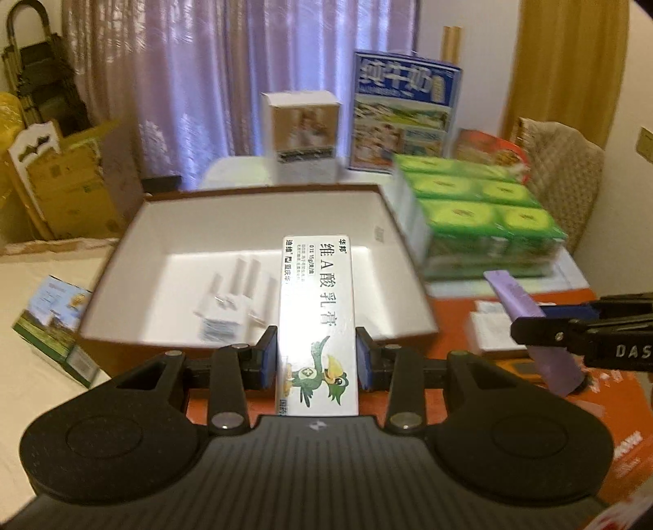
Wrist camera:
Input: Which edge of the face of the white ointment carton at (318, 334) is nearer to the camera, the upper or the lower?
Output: Lower.
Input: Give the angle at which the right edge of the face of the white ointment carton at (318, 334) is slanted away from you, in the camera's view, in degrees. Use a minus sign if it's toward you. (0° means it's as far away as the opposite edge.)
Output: -1
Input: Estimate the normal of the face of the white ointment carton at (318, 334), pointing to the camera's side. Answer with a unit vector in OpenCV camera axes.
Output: x=0.00, y=-0.52, z=-0.85
